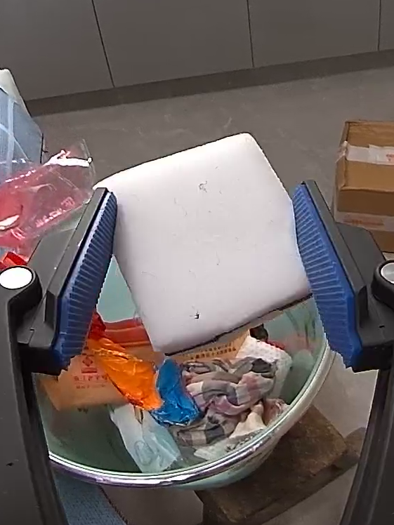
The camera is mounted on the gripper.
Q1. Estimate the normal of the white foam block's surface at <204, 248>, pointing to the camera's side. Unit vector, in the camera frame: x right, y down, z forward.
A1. x=-0.05, y=-0.28, z=-0.96

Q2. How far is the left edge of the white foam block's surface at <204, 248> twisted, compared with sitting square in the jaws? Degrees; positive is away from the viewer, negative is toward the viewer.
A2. 3

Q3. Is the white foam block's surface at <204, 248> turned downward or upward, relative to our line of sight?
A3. Up.

